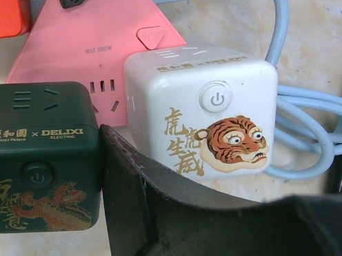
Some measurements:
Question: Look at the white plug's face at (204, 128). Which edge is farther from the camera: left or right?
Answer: Right

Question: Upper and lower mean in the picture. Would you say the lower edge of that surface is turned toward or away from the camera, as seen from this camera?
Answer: Away

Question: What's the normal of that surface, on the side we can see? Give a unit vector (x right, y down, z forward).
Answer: [0.31, 0.38, -0.87]

